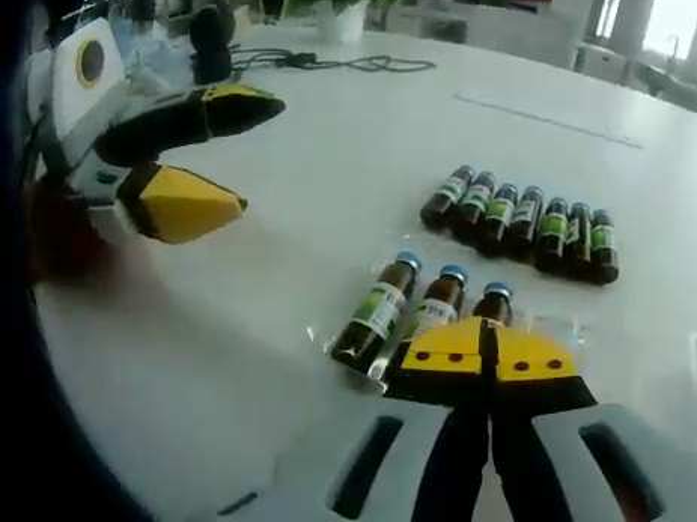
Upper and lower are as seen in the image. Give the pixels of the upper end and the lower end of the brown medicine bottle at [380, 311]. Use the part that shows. [414, 254] and [346, 366]
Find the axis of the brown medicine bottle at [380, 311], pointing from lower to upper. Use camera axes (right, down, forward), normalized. [0.54, -0.62, 0.57]
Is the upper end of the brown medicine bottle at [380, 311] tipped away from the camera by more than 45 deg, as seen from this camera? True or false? false
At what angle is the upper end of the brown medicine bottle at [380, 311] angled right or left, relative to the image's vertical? right by 31 deg
